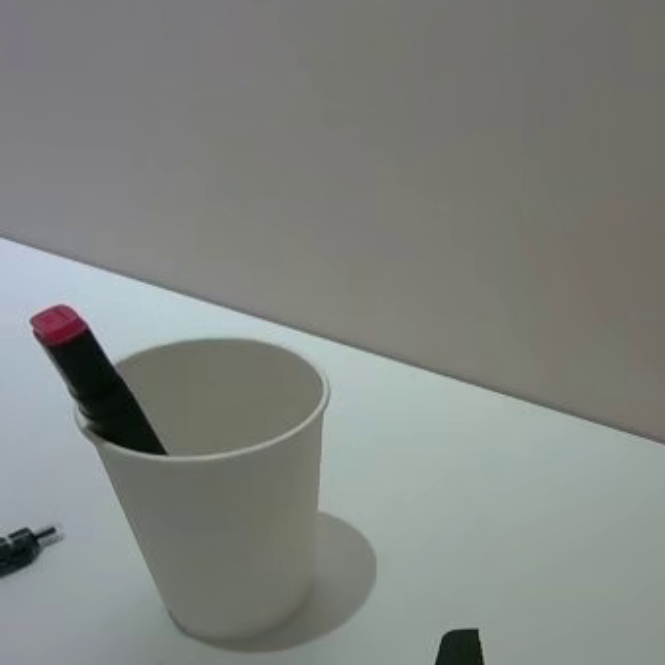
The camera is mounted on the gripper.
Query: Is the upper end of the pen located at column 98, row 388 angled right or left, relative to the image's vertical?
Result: Left
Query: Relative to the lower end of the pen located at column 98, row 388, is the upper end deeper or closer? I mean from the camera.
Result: Closer
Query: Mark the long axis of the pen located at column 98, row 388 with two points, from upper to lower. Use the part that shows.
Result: column 46, row 308 and column 147, row 462
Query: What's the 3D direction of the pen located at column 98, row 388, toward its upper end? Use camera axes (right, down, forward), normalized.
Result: x=-0.25, y=-0.79, z=-0.56
